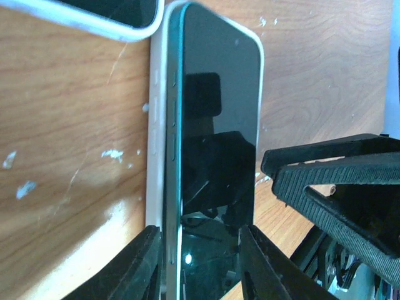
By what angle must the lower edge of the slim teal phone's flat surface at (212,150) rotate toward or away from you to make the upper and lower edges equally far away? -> Turn it toward me by 5°.
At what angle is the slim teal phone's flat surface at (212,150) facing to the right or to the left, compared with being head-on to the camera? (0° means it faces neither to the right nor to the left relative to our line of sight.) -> Right by 48°.
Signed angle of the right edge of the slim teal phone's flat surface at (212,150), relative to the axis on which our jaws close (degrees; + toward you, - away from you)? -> -46
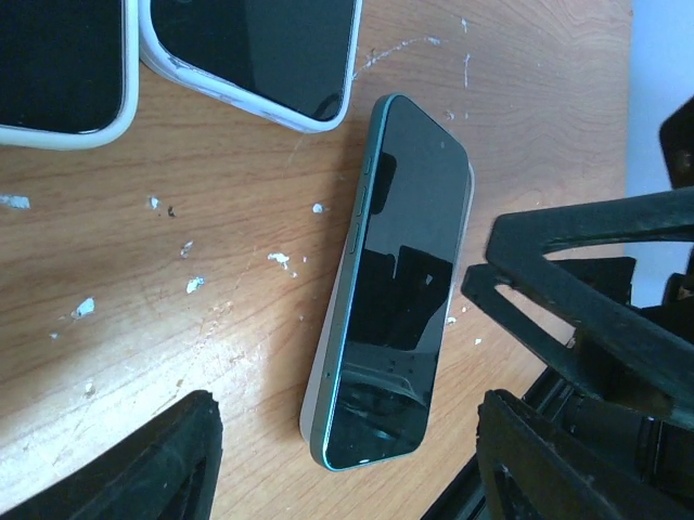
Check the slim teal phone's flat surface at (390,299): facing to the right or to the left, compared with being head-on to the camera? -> Right.
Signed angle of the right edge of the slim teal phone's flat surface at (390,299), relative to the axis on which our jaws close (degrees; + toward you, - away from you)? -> -47
